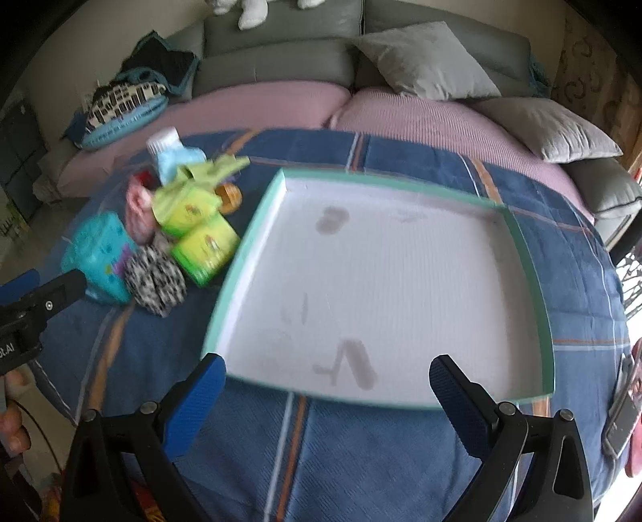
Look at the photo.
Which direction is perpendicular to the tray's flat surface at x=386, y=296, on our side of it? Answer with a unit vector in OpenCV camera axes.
(-0.04, -0.59, -0.81)
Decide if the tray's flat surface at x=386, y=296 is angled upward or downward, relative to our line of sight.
up
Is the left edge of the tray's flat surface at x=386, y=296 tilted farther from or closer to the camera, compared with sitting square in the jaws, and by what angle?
2° farther
